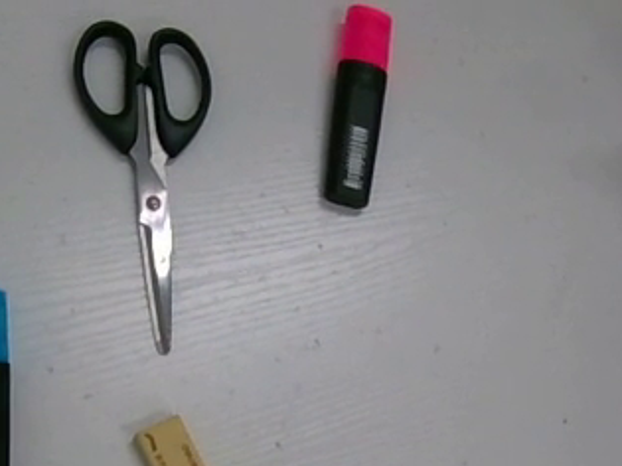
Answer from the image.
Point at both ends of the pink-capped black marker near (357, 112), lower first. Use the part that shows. (343, 208) and (372, 6)
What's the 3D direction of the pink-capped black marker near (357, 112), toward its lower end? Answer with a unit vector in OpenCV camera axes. [-0.15, 0.92, -0.37]
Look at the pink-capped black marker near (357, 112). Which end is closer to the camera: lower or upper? Lower
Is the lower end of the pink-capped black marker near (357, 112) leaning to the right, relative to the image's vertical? No
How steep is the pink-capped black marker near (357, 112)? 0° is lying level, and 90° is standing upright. 3 degrees
